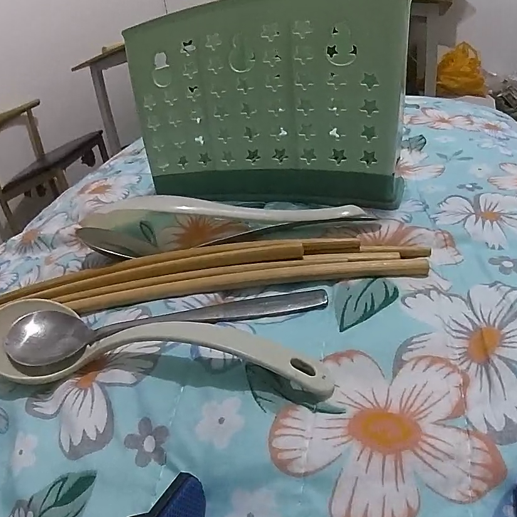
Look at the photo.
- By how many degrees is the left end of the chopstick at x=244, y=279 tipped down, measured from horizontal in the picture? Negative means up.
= 7
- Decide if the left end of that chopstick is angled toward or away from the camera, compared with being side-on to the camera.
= away
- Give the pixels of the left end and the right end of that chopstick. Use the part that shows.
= x=63, y=309 and x=429, y=265
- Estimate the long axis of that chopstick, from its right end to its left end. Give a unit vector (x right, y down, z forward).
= [-0.98, 0.10, 0.17]
